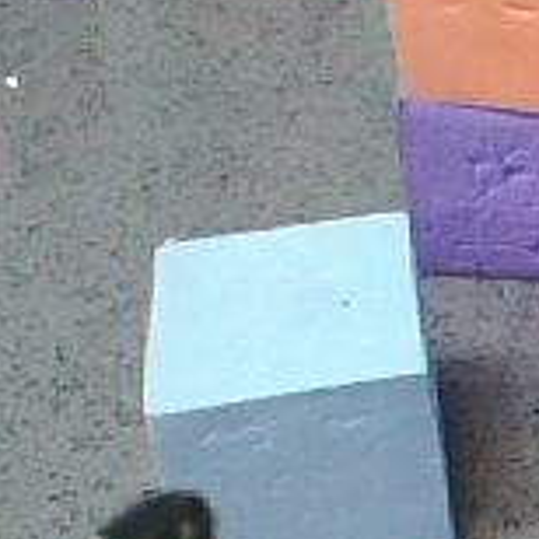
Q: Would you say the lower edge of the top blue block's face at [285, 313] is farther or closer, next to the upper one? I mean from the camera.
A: Closer.
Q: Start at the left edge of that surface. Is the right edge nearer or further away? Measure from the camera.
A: Nearer.
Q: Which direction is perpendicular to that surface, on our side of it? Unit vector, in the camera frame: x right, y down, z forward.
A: x=-0.17, y=-0.76, z=-0.62
